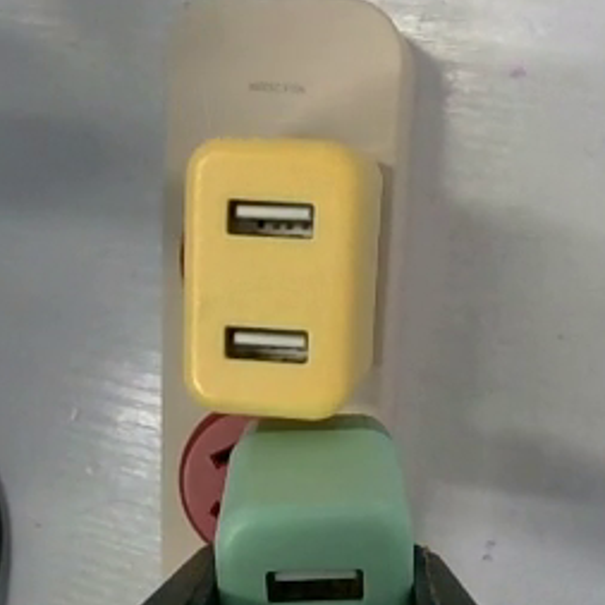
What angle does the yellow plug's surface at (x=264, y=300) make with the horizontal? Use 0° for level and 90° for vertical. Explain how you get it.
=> Normal (right, down, forward): (-0.22, 0.08, -0.97)
Up: (-0.28, 0.10, -0.96)
Result: 4 degrees
